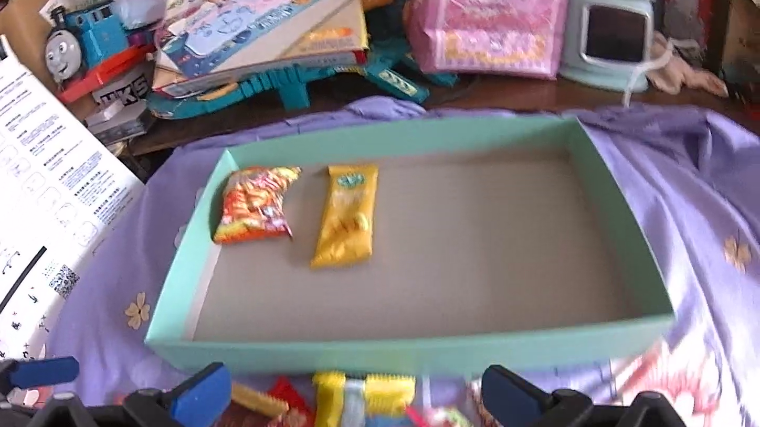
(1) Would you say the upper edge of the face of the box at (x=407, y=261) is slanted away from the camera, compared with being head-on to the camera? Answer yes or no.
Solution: yes
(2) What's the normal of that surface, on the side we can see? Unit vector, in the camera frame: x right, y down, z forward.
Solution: x=-0.13, y=-0.70, z=-0.70
